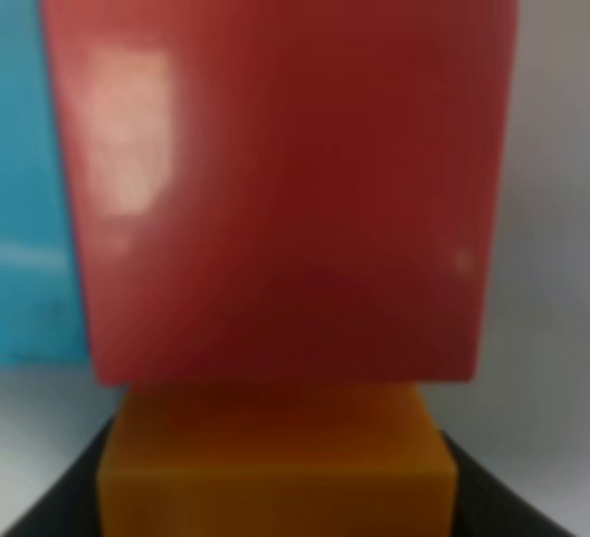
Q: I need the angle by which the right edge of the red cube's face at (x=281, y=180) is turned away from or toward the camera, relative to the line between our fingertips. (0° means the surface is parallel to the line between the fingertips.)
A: 3° toward the camera
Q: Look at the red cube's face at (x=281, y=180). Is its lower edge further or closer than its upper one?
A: further
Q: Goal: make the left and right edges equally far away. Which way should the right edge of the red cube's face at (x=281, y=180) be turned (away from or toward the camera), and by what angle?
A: turn it 2° toward the camera
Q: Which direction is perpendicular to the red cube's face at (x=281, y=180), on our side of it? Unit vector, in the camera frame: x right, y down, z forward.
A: x=0.05, y=0.30, z=-0.95
